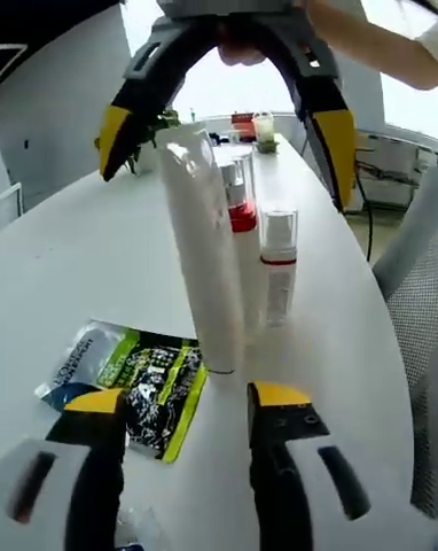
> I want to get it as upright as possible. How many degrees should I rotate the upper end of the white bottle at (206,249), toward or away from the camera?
0 degrees
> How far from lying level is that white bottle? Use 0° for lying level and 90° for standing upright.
89 degrees
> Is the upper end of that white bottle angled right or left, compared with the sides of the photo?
left
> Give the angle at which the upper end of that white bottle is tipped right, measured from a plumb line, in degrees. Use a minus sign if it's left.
-1
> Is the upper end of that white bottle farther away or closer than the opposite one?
closer
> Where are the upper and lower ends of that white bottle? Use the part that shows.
(182,126) and (226,373)
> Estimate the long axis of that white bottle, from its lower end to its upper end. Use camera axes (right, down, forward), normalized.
[-0.11, -0.78, -0.61]
